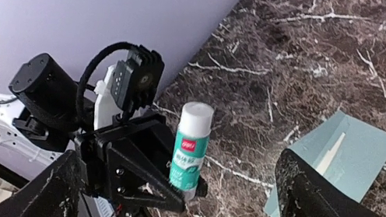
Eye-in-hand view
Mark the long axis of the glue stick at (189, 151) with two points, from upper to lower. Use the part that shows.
(199, 102) and (180, 199)
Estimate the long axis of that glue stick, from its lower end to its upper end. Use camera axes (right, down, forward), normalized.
(0.15, -0.90, -0.41)
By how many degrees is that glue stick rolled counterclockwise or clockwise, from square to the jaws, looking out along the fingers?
Clockwise by 9°.
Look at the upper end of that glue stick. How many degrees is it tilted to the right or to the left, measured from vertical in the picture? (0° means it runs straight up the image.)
To the right by 11°.
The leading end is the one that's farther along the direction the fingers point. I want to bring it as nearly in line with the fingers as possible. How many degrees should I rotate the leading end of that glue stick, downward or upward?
Turn it downward by 73°.
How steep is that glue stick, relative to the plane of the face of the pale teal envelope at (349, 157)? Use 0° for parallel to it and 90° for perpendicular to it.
41°.
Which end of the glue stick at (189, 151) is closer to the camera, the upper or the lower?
The upper end.
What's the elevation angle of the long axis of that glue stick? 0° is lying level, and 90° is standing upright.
40°.
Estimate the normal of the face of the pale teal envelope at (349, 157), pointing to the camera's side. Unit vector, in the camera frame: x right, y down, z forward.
(-0.55, -0.52, -0.66)
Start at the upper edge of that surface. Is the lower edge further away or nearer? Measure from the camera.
Nearer.
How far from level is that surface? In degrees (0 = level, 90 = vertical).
1°.
